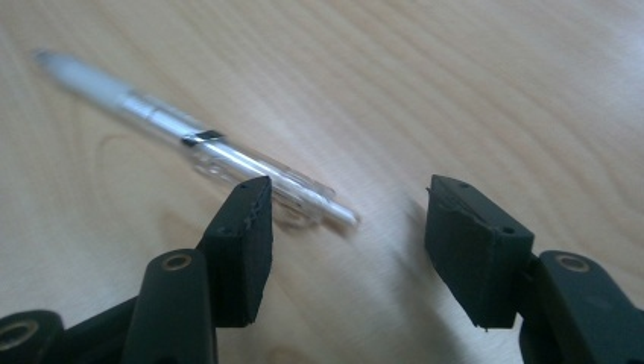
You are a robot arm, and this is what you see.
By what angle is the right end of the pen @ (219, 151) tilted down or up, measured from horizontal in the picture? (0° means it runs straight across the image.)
28° down
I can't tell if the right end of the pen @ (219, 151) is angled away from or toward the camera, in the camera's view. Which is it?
Toward
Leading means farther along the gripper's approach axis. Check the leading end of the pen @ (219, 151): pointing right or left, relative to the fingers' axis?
Left
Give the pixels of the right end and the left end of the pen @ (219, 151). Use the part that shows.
(356, 224) and (35, 53)
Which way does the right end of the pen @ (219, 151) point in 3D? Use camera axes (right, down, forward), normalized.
x=0.87, y=0.45, z=-0.21
